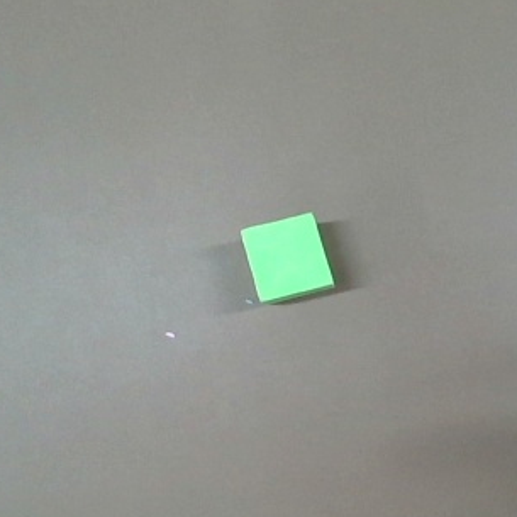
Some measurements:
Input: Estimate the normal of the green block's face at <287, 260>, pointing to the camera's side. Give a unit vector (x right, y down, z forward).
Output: [-0.10, -0.11, -0.99]
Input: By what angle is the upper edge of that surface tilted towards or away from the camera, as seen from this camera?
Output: away from the camera by 6 degrees
